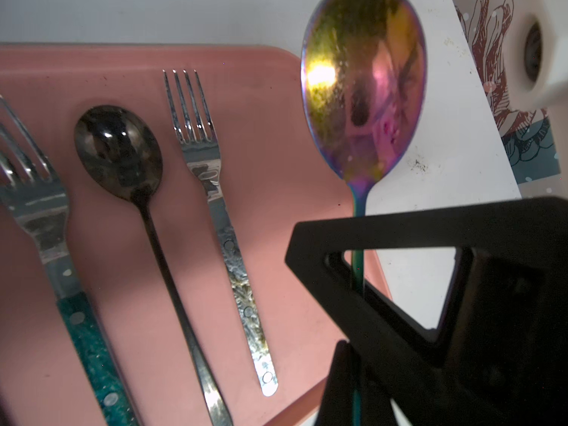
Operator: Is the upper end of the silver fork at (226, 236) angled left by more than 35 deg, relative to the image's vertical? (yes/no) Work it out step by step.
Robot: Ends: upper (178, 69); lower (271, 394)
Result: No.
